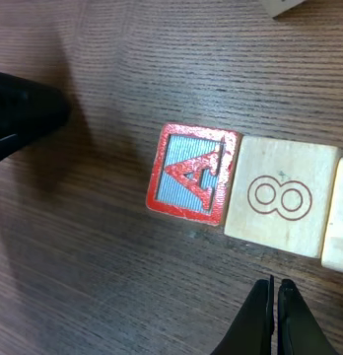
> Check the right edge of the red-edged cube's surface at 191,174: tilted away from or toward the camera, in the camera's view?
Toward
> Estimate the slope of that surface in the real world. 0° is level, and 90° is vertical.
0°
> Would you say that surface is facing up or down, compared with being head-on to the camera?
Up
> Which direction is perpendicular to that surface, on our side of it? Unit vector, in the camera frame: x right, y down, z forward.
(-0.64, -0.10, -0.76)
